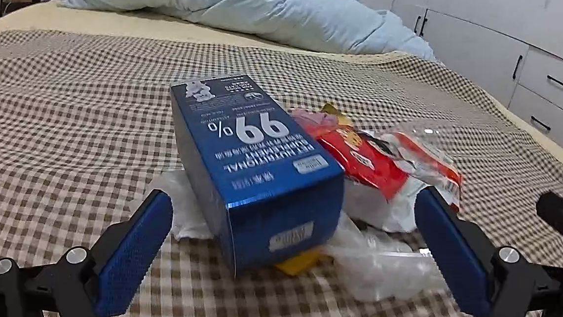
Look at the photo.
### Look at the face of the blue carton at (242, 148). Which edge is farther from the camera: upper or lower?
The upper edge.

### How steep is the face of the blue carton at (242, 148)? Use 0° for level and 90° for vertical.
12°.

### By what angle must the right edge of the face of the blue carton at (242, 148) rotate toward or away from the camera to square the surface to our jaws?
Turn it 5° toward the camera.

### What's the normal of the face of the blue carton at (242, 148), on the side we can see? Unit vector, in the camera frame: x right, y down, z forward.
[0.08, -0.74, -0.67]

